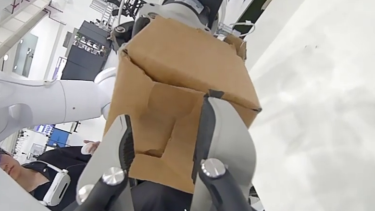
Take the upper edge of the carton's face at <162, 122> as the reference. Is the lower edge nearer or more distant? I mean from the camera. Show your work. Normal (right, down, forward): x=0.01, y=0.44, z=-0.90
Result: more distant
